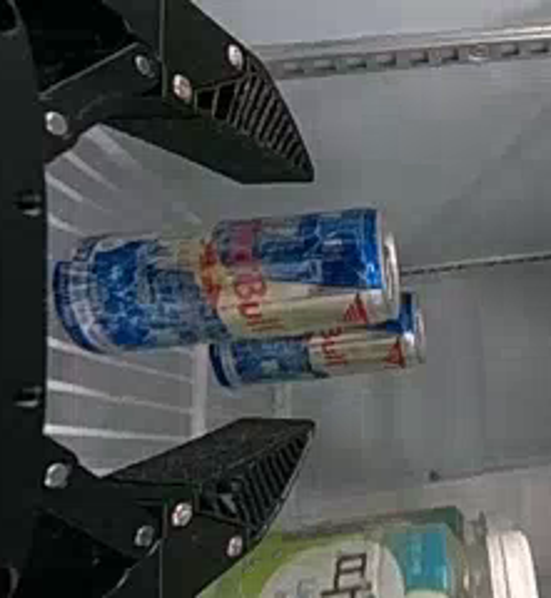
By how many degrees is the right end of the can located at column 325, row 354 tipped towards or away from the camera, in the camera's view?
16 degrees towards
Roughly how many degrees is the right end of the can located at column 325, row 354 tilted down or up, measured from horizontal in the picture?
7 degrees up
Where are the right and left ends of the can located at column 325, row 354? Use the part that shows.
column 426, row 342 and column 212, row 368
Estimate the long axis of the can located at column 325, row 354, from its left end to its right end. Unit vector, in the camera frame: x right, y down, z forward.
[0.94, -0.12, -0.33]
